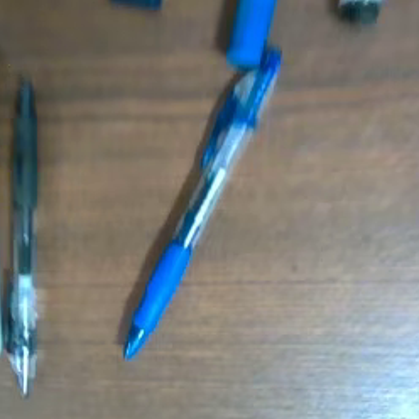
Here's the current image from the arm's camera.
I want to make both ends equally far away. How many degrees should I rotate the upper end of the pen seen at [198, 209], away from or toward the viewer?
0°.

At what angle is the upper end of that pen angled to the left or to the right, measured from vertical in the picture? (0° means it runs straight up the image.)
Right by 25°.

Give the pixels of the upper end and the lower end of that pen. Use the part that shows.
[272, 48] and [128, 359]

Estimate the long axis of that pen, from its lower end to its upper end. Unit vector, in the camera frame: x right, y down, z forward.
[0.42, -0.91, 0.00]

